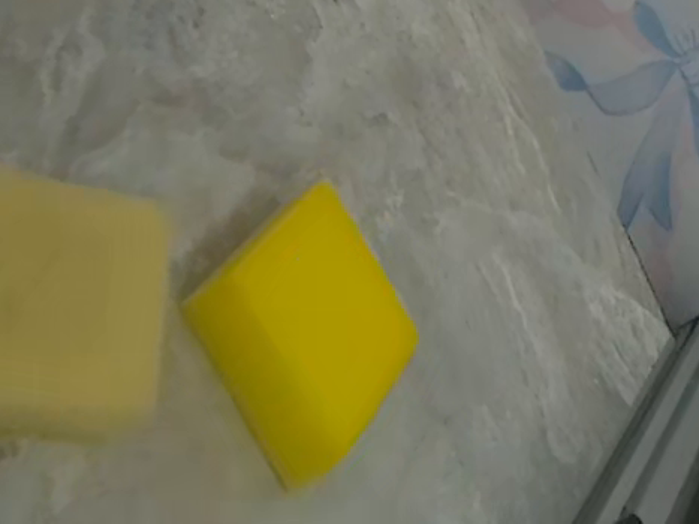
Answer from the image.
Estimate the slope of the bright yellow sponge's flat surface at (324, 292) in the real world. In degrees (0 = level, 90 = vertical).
3°
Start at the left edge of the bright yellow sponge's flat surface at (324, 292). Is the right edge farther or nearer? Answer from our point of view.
farther
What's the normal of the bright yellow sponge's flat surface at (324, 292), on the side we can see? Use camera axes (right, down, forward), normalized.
x=0.67, y=-0.35, z=-0.65
